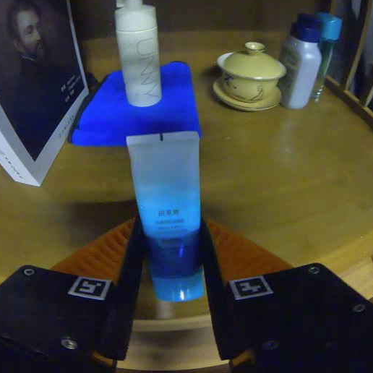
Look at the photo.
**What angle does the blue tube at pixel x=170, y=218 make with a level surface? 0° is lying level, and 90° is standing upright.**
49°

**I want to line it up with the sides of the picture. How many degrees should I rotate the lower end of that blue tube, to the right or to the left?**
turn it left by 6°

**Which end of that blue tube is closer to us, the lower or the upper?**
upper

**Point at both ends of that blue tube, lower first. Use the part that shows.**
x=179, y=301 and x=161, y=133

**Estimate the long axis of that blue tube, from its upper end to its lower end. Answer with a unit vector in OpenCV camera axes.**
x=0.07, y=0.95, z=0.31

